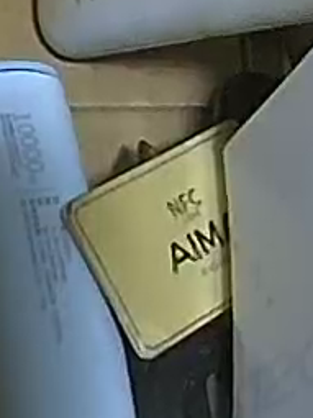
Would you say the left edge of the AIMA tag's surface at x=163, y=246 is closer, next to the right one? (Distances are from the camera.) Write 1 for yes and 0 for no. 1
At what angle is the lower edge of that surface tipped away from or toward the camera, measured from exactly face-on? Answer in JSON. {"direction": "toward", "degrees": 19}
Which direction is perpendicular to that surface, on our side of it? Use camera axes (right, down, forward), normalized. [0.34, -0.34, -0.88]
